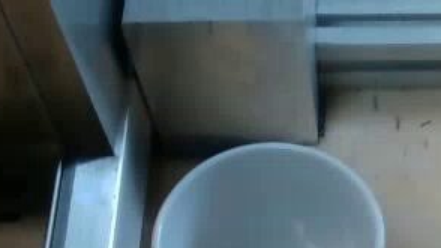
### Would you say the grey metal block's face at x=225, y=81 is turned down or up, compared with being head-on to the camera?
down

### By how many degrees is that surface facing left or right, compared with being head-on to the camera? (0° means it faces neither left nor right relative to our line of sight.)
6° left

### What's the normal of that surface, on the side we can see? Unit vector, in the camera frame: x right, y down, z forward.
(-0.08, 0.75, -0.66)

